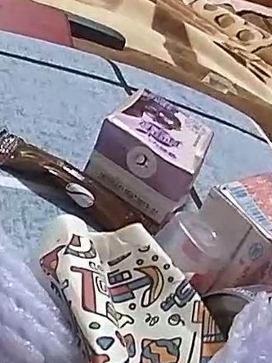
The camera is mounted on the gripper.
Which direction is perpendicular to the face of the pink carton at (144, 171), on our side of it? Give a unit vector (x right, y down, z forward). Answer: [-0.20, 0.32, -0.93]
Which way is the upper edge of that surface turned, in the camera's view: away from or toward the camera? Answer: toward
